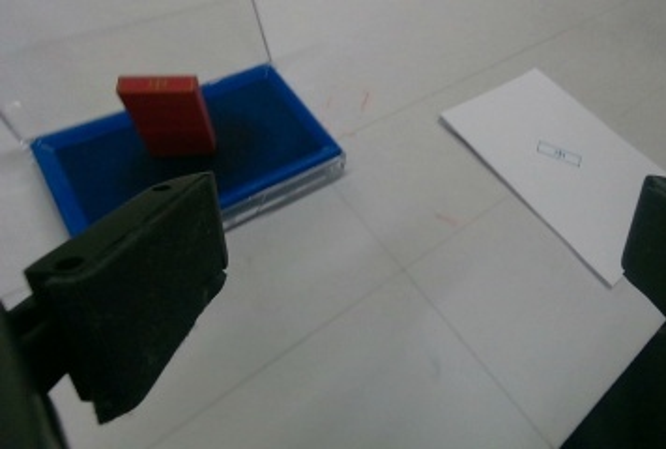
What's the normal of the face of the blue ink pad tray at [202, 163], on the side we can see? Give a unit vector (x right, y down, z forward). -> (0.02, -0.52, -0.86)
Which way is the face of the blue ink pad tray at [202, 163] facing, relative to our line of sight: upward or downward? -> up
